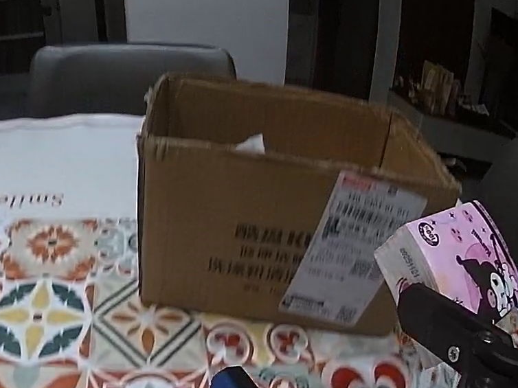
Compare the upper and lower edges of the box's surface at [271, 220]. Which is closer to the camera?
upper
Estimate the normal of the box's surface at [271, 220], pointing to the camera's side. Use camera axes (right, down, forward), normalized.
[0.05, 0.54, -0.84]
